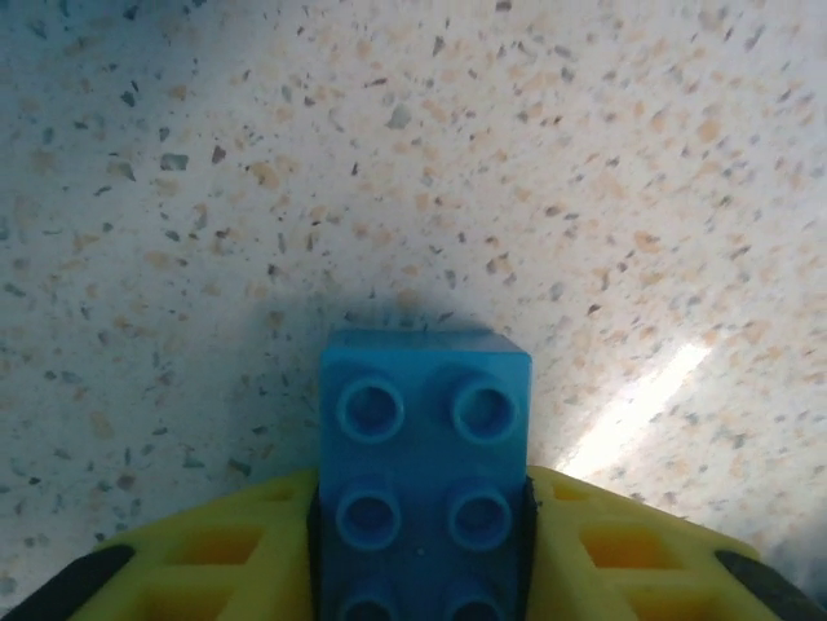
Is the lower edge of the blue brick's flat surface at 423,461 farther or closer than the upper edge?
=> farther
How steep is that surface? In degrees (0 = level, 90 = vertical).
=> 2°
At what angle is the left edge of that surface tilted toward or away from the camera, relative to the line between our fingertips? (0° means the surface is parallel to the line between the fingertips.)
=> 4° toward the camera
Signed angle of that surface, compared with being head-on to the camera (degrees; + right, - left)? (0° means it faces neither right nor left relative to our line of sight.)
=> 4
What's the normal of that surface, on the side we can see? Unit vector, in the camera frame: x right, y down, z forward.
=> [0.05, 0.08, -1.00]
